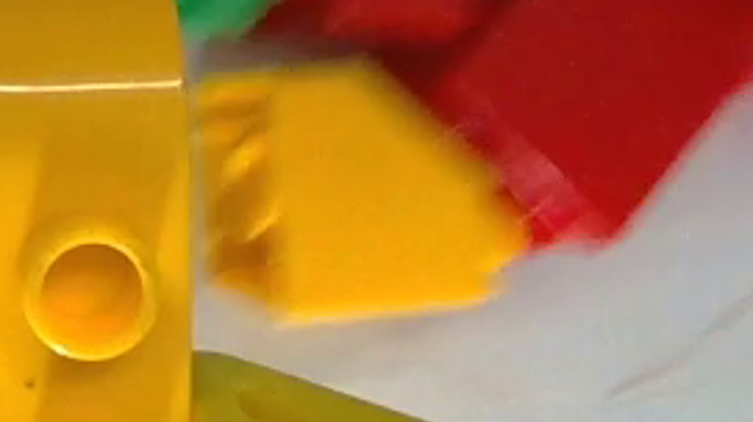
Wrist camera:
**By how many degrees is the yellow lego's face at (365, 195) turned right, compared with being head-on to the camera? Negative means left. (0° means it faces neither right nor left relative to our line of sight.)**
27

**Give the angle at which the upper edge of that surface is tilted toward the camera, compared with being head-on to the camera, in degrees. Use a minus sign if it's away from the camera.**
2

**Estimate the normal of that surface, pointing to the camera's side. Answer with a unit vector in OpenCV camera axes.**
x=0.46, y=0.04, z=-0.89

